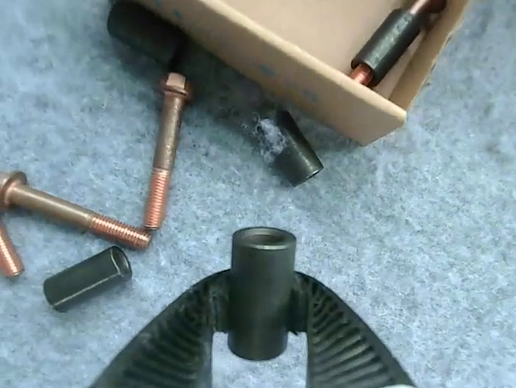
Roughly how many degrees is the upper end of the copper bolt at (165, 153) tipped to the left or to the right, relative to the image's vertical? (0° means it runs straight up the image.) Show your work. Ends: upper (179, 74); lower (151, 229)
Result: right by 10 degrees
